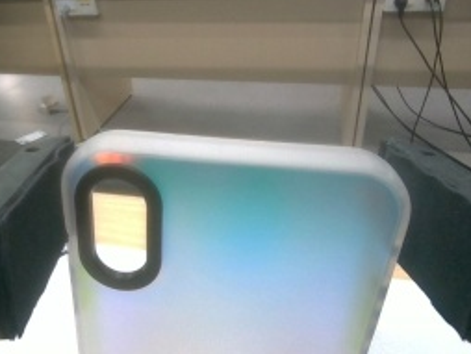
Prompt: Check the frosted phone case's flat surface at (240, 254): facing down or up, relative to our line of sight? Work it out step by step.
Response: Normal (right, down, forward): [0.07, 0.44, -0.90]
Result: Down

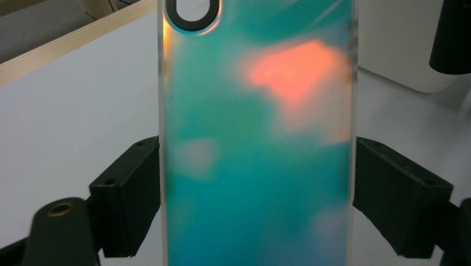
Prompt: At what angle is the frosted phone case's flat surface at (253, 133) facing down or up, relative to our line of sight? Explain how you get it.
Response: Normal (right, down, forward): [-0.02, 0.04, -1.00]
Result: Down by 2°

